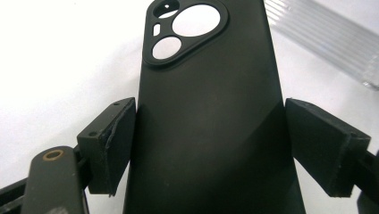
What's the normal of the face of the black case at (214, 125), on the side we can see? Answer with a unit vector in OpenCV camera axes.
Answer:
(-0.07, -0.37, -0.93)
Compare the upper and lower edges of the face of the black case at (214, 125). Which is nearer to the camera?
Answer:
the lower edge
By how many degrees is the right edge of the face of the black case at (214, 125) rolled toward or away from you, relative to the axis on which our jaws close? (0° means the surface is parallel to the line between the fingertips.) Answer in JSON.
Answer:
{"direction": "toward", "degrees": 4}
